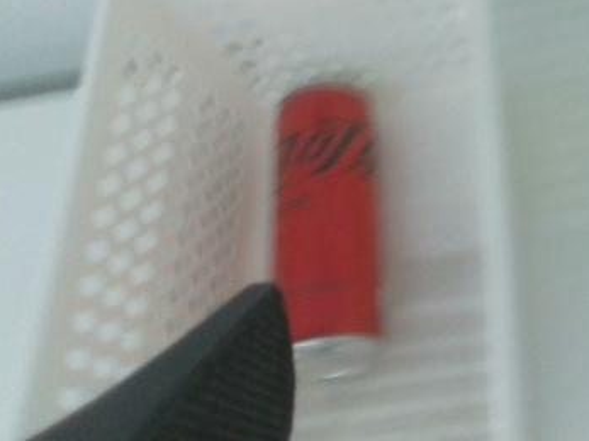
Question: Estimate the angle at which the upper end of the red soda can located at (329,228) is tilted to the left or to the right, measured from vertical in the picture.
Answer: To the left by 3 deg.

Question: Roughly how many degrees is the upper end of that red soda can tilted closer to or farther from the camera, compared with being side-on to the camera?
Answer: Farther from the camera by 30 deg.

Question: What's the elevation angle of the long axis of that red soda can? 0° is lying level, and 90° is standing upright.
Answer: 6 deg.

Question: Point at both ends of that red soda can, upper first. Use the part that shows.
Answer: (322,85) and (337,377)

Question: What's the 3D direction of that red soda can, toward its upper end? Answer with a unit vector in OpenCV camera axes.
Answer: (-0.03, -0.87, 0.49)

